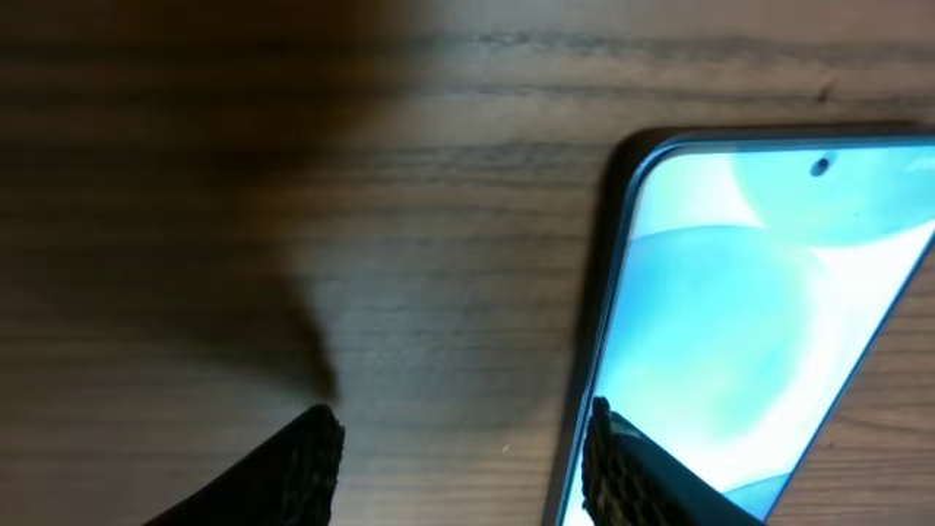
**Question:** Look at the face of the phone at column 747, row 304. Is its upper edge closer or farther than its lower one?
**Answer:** Closer

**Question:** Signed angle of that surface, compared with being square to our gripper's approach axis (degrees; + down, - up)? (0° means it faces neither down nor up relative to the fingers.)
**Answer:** 3

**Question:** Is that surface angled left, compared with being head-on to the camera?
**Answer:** No

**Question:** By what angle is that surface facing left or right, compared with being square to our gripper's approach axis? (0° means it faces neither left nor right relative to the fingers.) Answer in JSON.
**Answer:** {"direction": "right", "degrees": 10}

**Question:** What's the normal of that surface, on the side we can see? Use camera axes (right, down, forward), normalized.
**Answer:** (0.18, 0.48, -0.86)

